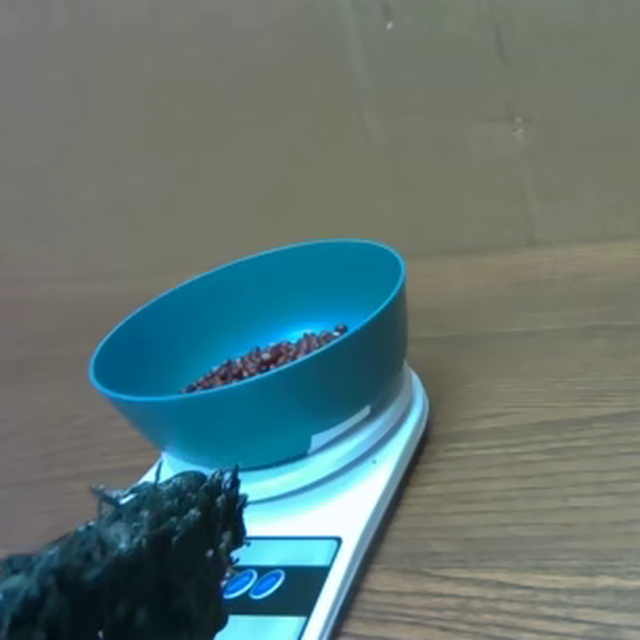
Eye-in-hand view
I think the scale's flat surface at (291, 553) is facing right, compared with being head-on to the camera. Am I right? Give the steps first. Normal (right, down, forward): [-0.30, -0.82, -0.49]
Result: no
